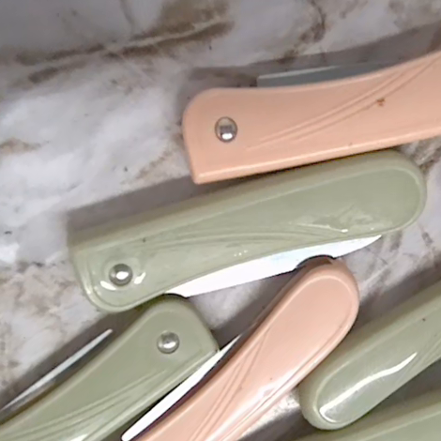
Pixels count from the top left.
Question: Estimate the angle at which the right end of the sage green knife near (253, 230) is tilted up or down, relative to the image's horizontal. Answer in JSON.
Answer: {"direction": "up", "degrees": 16}

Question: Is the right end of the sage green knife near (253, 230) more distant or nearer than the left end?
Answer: more distant

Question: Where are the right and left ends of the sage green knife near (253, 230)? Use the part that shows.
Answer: (424, 180) and (78, 281)

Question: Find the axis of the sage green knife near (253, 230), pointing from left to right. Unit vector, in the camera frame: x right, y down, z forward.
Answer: (0.96, -0.26, 0.10)

